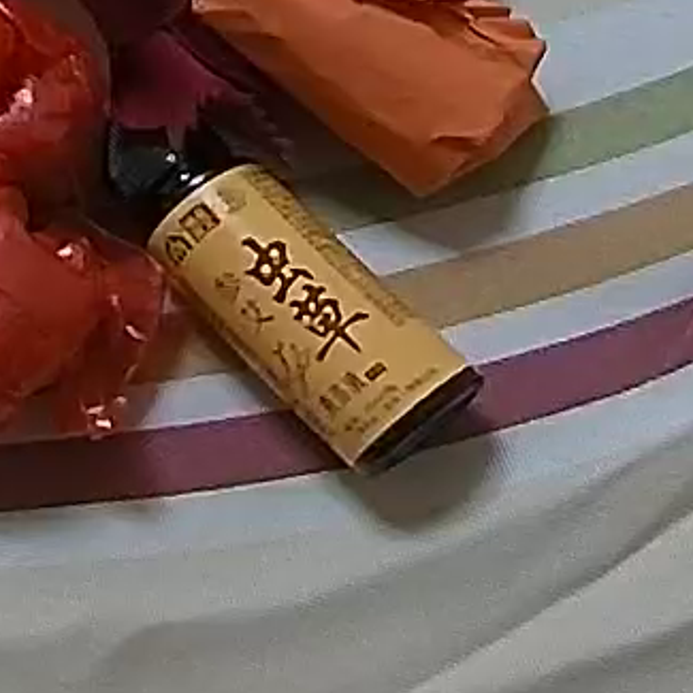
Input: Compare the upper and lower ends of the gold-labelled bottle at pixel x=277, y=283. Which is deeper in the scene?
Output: Upper
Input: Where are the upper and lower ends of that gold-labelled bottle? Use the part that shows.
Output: x=126, y=119 and x=436, y=436
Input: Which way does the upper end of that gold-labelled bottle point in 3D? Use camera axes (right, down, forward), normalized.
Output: (-0.66, -0.72, 0.21)
